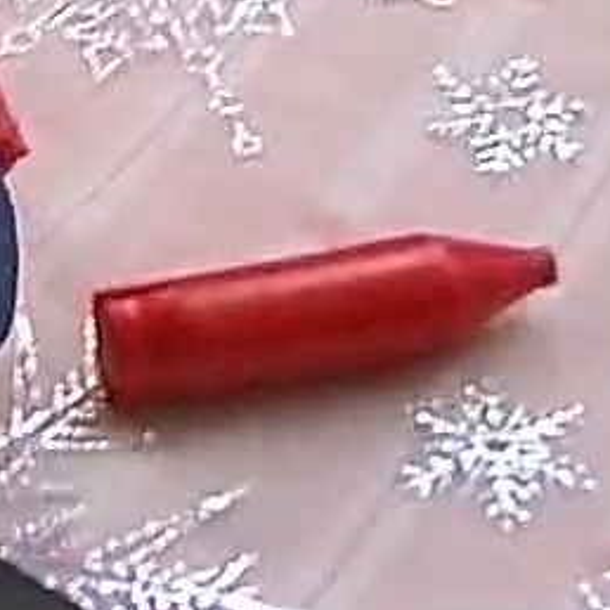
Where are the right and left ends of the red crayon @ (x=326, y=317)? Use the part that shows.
(x=556, y=268) and (x=95, y=361)
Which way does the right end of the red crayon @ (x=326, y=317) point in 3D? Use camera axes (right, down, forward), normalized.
(0.96, -0.20, 0.20)
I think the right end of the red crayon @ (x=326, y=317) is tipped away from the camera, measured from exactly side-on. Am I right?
yes
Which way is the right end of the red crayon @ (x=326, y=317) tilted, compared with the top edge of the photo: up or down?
up
